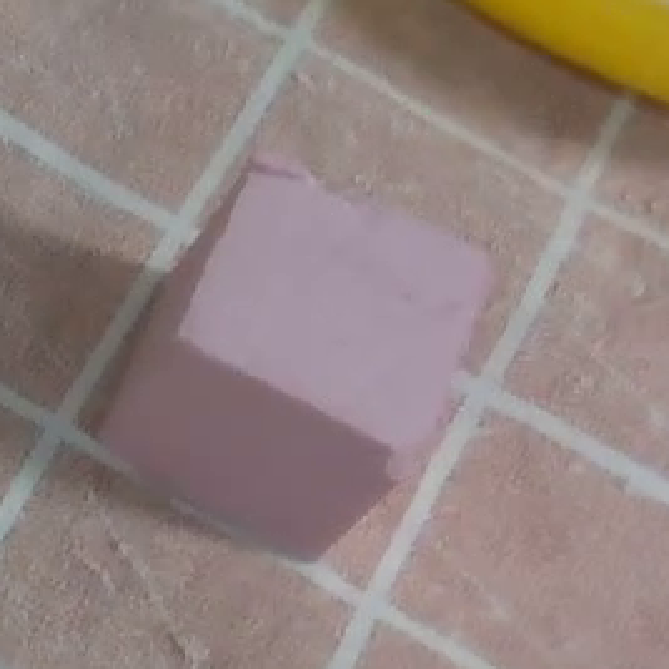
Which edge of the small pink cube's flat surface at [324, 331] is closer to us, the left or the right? left
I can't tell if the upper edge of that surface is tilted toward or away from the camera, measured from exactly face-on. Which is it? away
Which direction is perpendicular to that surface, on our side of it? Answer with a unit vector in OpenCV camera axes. [0.37, -0.48, -0.79]
